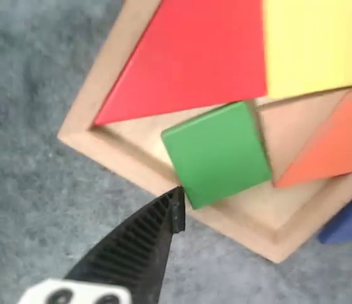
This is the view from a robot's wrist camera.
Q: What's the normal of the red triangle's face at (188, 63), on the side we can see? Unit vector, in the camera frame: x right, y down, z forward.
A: x=-0.07, y=0.43, z=-0.90
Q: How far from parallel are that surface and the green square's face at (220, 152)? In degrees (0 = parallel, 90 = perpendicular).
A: 1°
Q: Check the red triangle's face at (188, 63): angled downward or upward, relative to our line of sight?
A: Down
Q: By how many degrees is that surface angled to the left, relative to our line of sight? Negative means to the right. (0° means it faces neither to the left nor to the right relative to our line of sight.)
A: 2
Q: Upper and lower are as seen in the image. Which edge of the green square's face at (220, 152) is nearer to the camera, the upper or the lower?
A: Upper
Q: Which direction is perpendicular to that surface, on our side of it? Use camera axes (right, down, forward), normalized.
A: x=-0.07, y=0.40, z=-0.91
